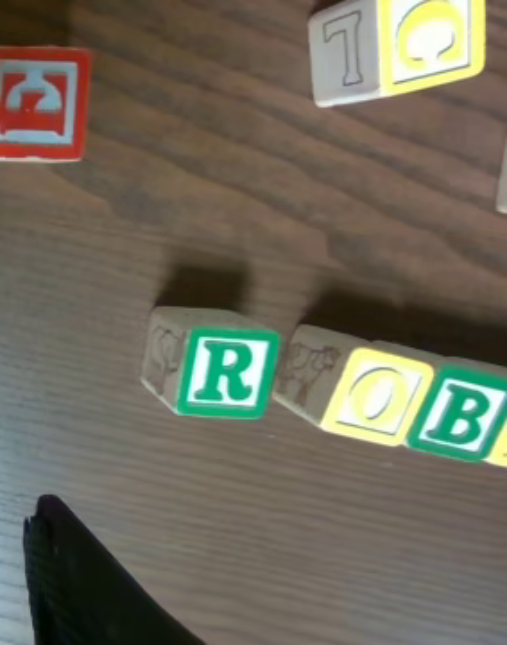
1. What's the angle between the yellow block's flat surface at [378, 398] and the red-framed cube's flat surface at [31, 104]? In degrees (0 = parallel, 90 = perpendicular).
1°
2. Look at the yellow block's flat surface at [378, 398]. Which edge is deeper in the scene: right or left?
the right edge
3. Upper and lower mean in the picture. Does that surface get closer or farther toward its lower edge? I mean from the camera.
farther
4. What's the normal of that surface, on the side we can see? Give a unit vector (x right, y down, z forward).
x=0.50, y=0.25, z=-0.83
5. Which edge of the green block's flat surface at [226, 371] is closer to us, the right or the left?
the left edge
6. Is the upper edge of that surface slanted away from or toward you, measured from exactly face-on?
toward me
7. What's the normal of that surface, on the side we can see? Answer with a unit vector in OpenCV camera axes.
x=0.49, y=0.22, z=-0.84
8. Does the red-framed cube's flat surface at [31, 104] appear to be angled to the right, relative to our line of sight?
yes
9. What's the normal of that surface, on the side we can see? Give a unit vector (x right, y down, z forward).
x=0.48, y=0.24, z=-0.84
